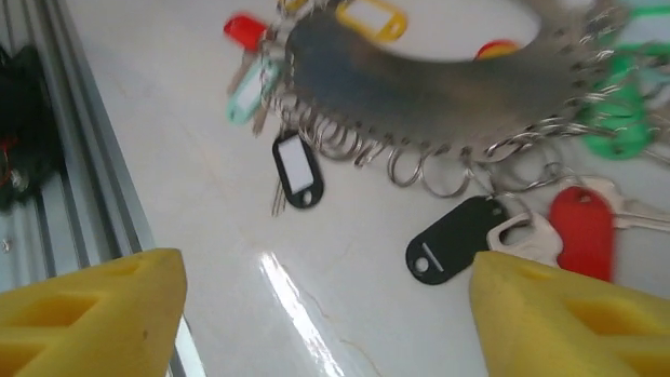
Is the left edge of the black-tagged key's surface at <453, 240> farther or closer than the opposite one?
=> Farther
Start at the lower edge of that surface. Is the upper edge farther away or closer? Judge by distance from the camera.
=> Farther away
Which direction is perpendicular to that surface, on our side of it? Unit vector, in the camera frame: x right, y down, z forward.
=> [-0.43, -0.26, -0.86]
